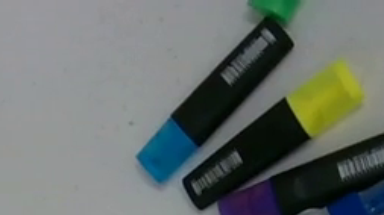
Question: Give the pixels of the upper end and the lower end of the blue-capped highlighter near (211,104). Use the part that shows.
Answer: (282,28) and (147,172)

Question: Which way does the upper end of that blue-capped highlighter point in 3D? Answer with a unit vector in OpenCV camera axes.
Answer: [0.69, -0.72, -0.08]

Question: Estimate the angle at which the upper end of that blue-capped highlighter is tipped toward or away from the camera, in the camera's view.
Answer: 3 degrees toward the camera.

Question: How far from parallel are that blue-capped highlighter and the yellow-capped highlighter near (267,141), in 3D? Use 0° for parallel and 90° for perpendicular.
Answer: 13 degrees.

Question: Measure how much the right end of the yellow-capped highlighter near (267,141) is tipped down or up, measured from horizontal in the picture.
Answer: 34 degrees up.

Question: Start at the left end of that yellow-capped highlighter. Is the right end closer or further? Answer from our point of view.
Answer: Closer.

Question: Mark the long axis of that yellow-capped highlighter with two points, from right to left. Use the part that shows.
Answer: (356,79) and (188,195)

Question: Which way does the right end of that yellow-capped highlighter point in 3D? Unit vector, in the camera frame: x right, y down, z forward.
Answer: [0.79, -0.57, -0.23]

